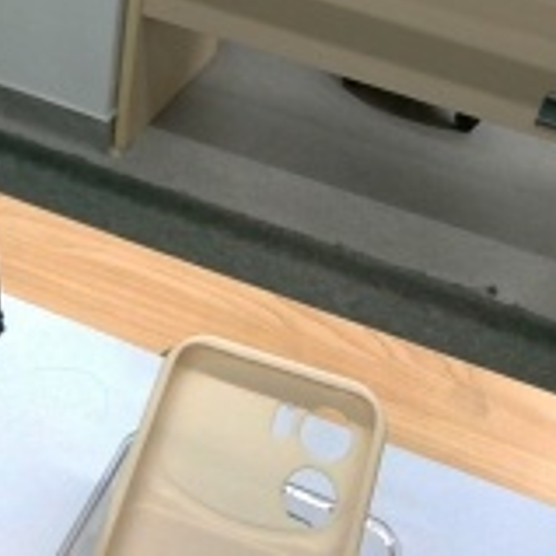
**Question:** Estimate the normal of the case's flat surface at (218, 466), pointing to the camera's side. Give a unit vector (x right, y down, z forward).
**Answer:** (0.11, -0.31, -0.94)

